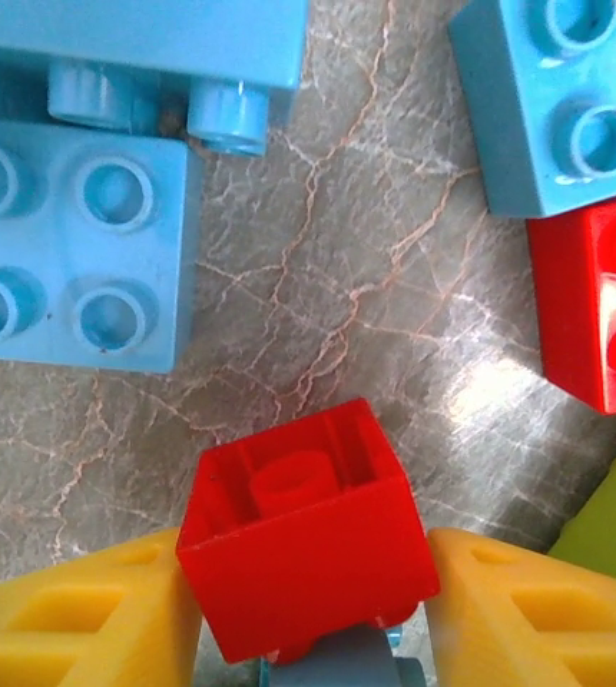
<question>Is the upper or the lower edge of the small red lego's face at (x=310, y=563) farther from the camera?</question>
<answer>lower</answer>
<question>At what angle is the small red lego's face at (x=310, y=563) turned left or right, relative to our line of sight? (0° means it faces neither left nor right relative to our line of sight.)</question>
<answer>right by 5°</answer>
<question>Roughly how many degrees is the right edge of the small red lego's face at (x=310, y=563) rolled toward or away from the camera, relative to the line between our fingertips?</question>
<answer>away by 5°</answer>
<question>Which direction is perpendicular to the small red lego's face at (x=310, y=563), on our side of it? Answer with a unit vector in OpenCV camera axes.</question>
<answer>(0.07, 0.20, -0.98)</answer>
